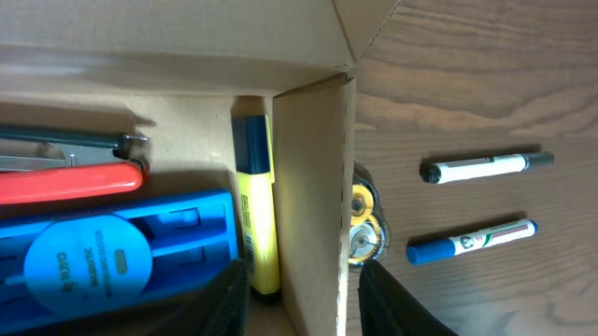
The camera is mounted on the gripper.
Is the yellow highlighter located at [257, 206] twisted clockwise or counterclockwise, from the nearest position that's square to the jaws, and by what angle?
counterclockwise by 3 deg
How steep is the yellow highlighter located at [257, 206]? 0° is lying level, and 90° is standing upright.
2 deg
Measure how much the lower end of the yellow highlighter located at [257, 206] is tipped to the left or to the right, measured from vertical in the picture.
to the right by 4 deg
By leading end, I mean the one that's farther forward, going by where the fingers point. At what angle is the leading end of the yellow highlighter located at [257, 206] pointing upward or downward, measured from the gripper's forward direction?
upward by 72 deg
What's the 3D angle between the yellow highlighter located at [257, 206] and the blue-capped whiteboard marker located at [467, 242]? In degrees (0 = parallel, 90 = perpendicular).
88 deg
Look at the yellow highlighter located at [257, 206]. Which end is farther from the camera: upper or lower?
the lower end
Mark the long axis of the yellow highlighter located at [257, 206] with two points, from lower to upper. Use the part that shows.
[264, 302] and [251, 116]
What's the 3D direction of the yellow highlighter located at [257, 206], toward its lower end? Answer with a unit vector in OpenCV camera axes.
[0.05, 0.99, 0.14]
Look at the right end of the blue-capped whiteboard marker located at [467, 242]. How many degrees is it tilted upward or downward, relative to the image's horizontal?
upward by 14 deg
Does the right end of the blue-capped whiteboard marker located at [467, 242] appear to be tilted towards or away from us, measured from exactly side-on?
away from us
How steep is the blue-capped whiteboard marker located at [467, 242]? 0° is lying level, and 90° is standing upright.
2 deg
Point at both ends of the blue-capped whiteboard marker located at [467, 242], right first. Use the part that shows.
[537, 225] and [407, 257]
